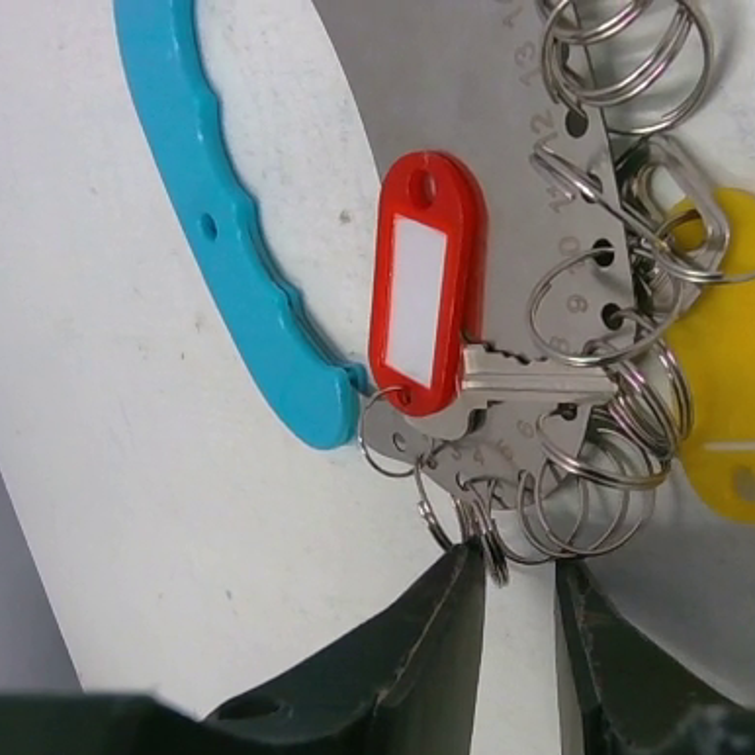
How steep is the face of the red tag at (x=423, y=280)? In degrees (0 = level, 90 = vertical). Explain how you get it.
Normal (right, down, forward): (-0.77, 0.18, -0.61)
Up: (-0.74, 0.26, -0.62)
Result: 5°.
